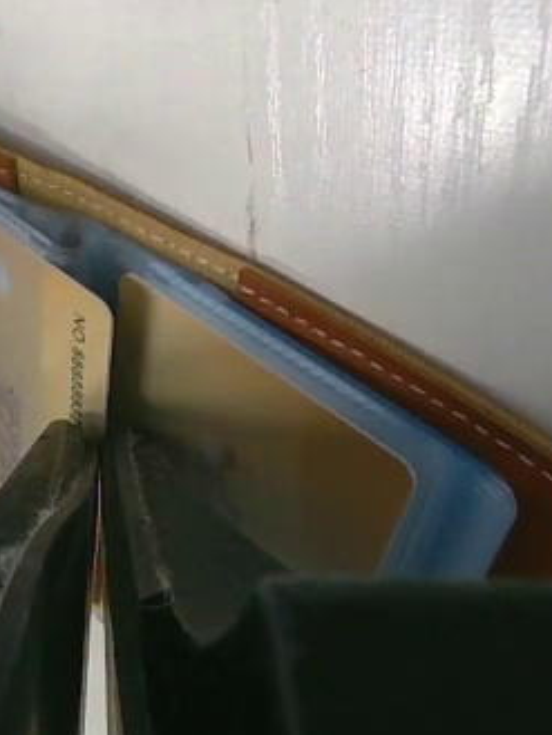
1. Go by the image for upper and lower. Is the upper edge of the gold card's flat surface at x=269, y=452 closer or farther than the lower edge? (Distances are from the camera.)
closer
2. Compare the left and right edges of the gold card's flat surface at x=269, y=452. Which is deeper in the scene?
left
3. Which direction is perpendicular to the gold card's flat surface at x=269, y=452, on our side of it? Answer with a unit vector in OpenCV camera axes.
x=-0.57, y=0.43, z=-0.70
